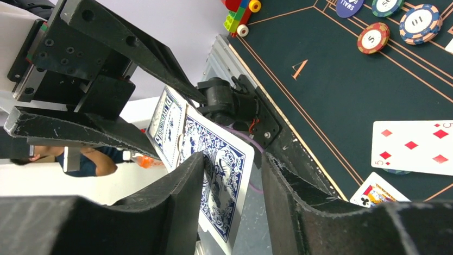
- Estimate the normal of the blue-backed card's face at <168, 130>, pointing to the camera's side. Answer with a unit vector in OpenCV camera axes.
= (-0.82, -0.06, -0.57)
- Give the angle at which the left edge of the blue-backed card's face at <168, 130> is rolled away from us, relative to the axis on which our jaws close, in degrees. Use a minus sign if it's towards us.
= 53
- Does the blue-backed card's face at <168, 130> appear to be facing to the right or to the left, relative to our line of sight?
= To the left
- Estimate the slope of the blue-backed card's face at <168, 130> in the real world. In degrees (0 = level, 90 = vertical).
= 2°
